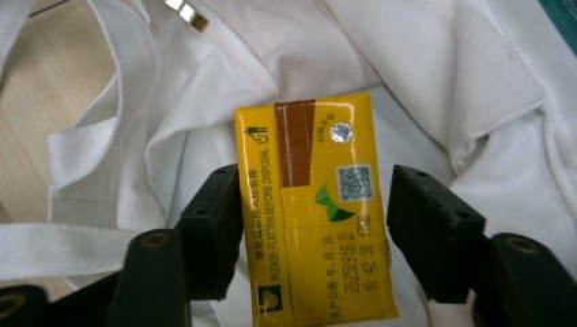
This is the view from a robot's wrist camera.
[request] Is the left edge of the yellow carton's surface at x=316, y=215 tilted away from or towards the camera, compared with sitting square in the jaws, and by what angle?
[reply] away by 2 degrees
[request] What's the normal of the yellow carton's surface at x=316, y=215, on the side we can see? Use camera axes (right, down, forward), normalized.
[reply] (-0.03, -0.07, -1.00)
